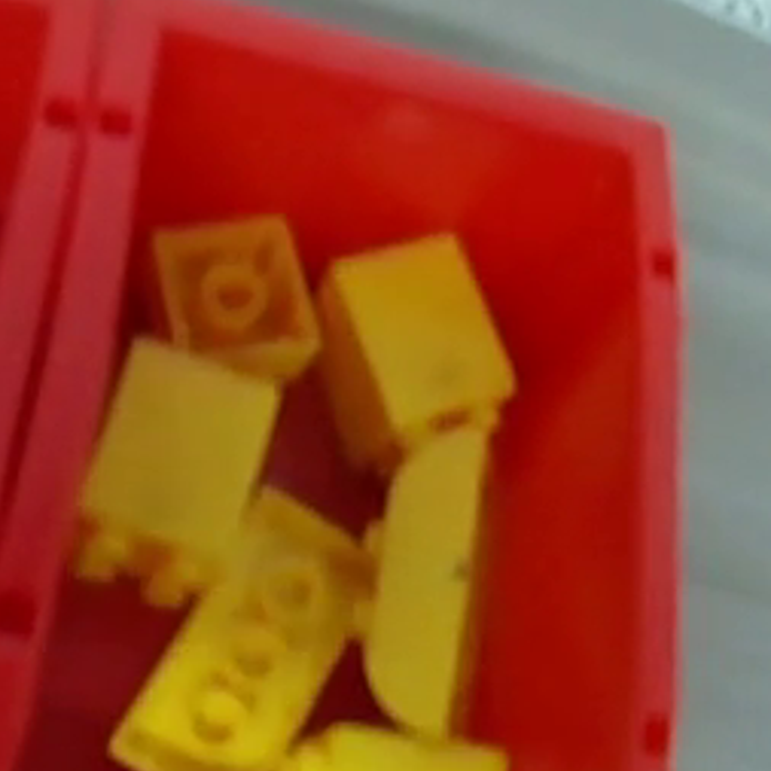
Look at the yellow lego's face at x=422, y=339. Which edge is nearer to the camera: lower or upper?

lower

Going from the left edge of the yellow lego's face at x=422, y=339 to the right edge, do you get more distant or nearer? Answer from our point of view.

more distant

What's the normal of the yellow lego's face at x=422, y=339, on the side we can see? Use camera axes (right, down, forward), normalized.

(0.27, -0.36, -0.89)

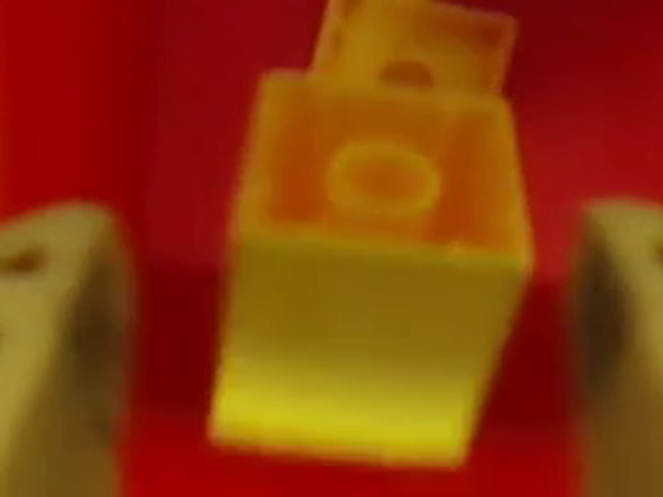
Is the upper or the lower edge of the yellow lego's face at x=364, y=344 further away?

lower

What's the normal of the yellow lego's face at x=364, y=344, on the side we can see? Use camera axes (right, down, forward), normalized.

(-0.08, 0.60, -0.80)

